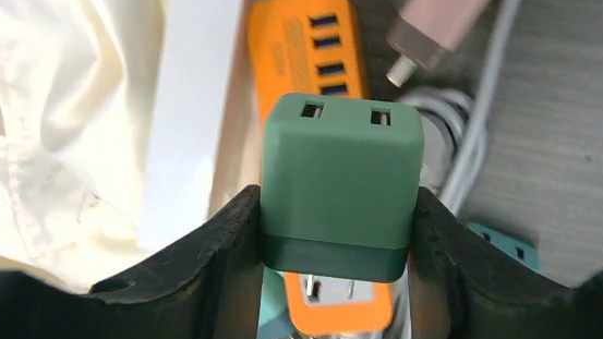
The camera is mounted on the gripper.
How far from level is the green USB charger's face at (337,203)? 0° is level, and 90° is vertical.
15 degrees
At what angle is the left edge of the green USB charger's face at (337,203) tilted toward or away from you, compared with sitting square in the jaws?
Away by 4 degrees
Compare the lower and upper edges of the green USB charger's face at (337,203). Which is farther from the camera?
Lower
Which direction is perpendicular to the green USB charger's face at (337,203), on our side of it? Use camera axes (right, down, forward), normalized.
[-0.15, 0.40, -0.90]
